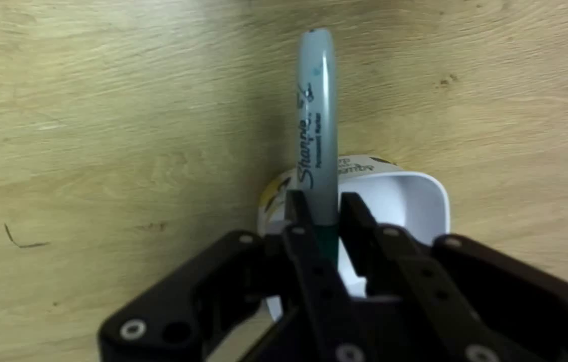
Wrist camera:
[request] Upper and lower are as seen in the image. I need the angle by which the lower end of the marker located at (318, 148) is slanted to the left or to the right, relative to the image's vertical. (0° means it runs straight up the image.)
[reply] 3 deg right.
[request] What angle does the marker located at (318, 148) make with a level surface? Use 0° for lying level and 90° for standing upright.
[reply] 23 deg.
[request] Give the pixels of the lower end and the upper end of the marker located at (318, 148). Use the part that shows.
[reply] (325, 261) and (311, 29)
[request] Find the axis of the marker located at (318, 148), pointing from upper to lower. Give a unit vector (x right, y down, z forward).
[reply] x=0.06, y=1.00, z=0.02
